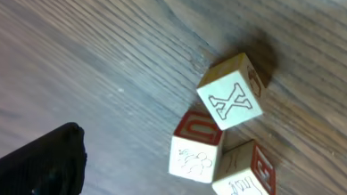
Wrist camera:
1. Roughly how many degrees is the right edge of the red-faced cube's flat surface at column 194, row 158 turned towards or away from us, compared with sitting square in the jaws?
8° towards us
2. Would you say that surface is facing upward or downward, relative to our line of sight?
downward
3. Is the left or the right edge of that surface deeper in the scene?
the left edge
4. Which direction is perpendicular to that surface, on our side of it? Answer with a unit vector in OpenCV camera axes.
(-0.34, 0.47, -0.82)
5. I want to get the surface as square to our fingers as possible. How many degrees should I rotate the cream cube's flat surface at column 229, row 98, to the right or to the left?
turn it 8° to the right
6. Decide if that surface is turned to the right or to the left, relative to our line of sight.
to the left
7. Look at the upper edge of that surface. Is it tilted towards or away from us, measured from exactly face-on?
towards us
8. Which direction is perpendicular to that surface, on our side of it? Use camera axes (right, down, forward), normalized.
(-0.34, 0.45, -0.83)
